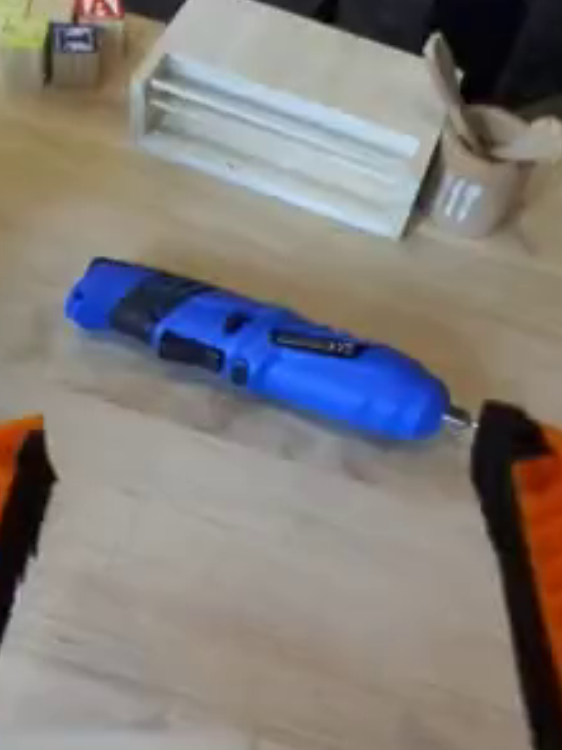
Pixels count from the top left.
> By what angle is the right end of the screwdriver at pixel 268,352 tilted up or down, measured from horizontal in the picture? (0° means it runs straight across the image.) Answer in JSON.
{"direction": "down", "degrees": 22}
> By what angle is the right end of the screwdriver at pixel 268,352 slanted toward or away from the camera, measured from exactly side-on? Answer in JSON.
{"direction": "toward", "degrees": 10}
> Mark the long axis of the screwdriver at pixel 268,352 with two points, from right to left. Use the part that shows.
464,432 and 74,274
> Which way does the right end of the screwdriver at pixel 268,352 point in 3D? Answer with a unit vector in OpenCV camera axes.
(0.92, 0.38, -0.14)
